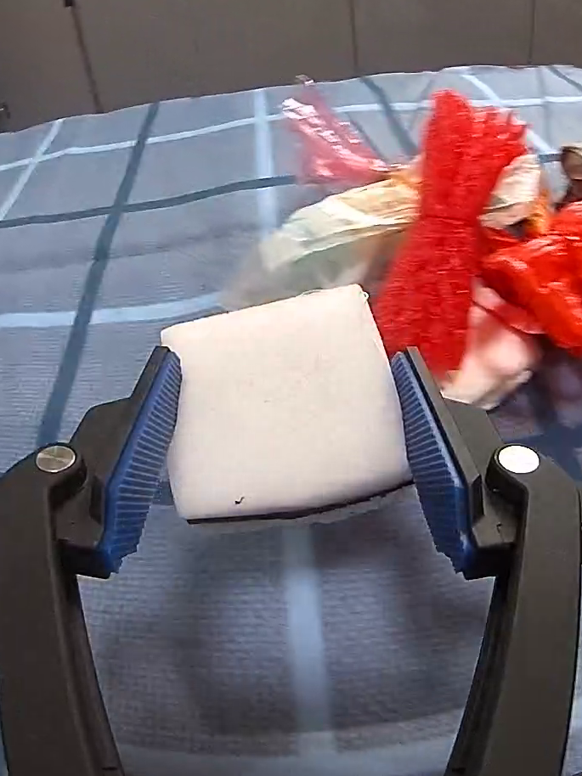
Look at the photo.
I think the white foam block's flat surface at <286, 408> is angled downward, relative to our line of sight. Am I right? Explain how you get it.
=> Normal (right, down, forward): x=-0.10, y=-0.33, z=-0.94
Result: no
